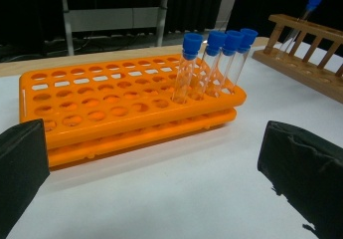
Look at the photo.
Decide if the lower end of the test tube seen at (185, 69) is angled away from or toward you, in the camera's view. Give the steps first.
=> Ends: lower (177, 103); upper (194, 33)
Axis, upper to lower (right, down, forward): x=-0.18, y=0.74, z=0.65
Result: away from me
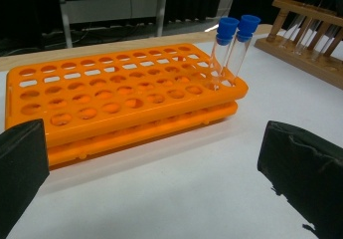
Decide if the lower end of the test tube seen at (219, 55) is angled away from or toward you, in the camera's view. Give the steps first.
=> Ends: lower (211, 89); upper (228, 17)
Axis, upper to lower (right, down, forward): x=-0.03, y=0.63, z=0.77
Result: away from me
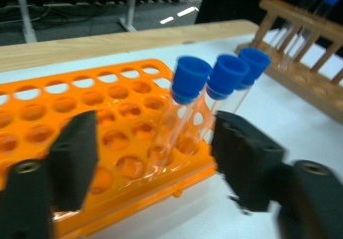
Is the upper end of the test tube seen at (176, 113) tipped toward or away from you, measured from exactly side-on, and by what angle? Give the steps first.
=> Ends: upper (197, 58); lower (155, 165)
Axis, lower to upper (right, down, forward): x=0.24, y=-0.65, z=-0.72
Result: toward me by 48 degrees
